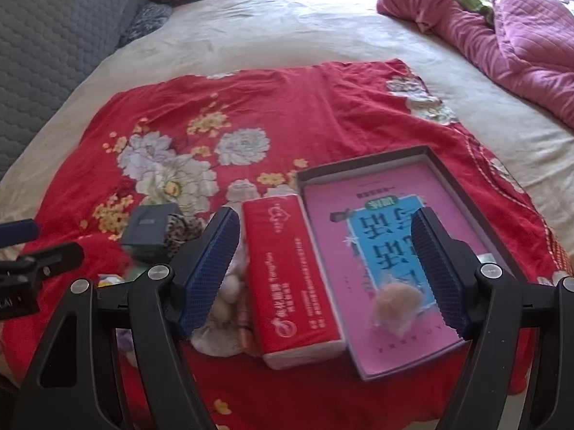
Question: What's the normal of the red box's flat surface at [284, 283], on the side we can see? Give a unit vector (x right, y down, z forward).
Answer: x=-0.06, y=-0.60, z=-0.80

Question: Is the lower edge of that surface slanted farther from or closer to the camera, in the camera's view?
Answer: closer

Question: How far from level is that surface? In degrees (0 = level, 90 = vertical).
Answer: 3°

